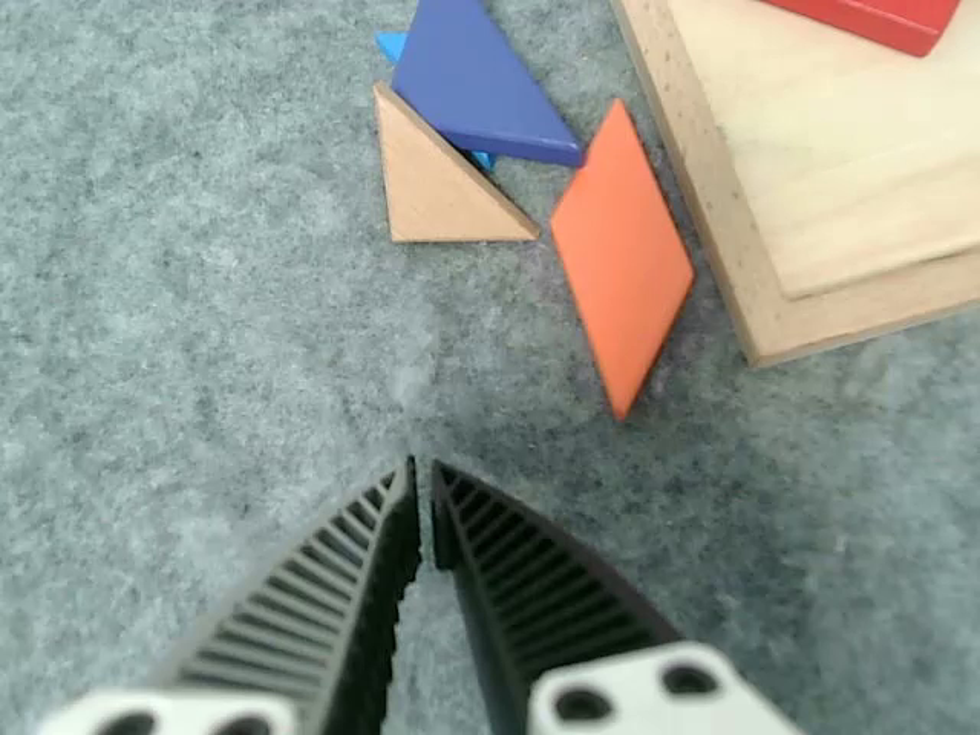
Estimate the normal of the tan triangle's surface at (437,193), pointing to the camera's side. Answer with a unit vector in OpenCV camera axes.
[-0.11, 0.18, -0.98]
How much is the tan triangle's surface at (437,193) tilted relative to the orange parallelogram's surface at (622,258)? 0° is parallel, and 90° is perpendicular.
31°
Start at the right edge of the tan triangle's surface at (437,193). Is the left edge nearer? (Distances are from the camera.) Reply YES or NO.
NO
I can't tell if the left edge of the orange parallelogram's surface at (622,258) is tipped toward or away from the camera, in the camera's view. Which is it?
Away
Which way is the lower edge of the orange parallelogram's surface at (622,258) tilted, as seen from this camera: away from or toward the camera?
Toward
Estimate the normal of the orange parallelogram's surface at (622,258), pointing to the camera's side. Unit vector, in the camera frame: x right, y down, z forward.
[-0.43, -0.23, -0.87]
